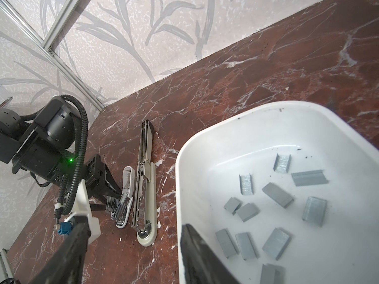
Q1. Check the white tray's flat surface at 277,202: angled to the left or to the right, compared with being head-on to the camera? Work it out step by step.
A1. Normal (right, down, forward): (-0.44, -0.61, -0.66)
Result: left

